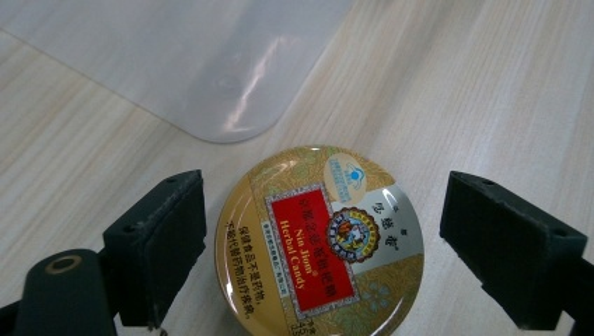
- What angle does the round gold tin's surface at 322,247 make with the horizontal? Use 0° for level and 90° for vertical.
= 1 degree
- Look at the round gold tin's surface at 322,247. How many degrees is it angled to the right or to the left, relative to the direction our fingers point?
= right by 3 degrees
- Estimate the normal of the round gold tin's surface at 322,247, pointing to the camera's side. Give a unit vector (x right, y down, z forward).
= x=0.04, y=-0.28, z=-0.96
